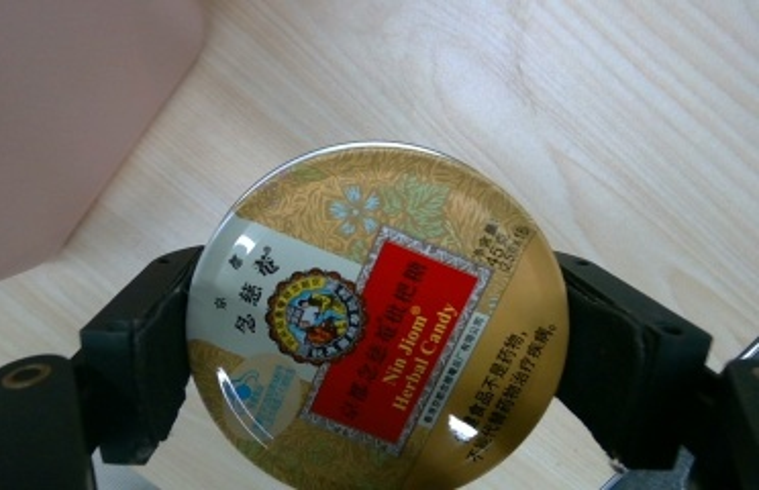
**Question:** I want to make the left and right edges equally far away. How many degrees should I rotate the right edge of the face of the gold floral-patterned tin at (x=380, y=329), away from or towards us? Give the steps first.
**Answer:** Normal (right, down, forward): (0.10, 0.16, -0.98)
Result: Turn it towards us by 6°.

